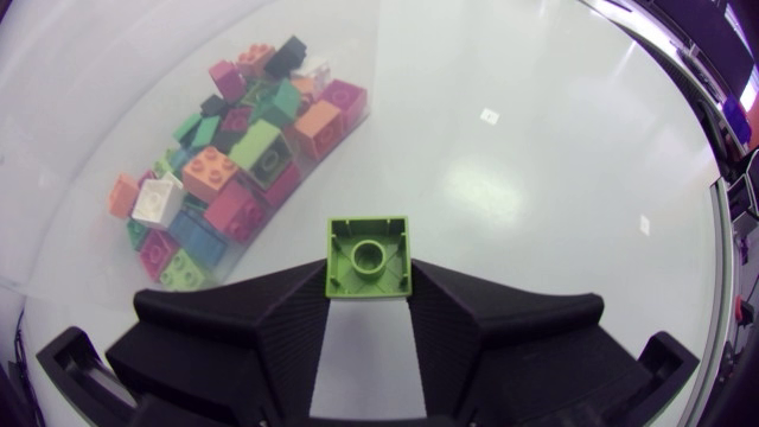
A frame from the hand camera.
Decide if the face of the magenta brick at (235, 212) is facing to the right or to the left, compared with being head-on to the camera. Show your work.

Normal (right, down, forward): x=0.84, y=0.51, z=-0.17
Result: right

